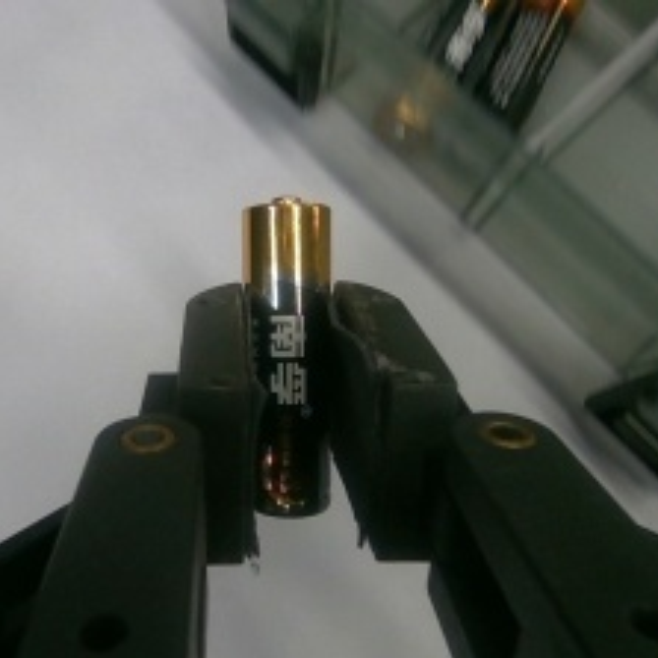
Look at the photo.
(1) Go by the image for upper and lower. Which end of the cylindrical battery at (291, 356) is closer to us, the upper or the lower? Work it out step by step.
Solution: Ends: upper (284, 198); lower (297, 514)
Axis, lower to upper (right, down, forward): (-0.03, -1.00, -0.09)
Result: The upper end
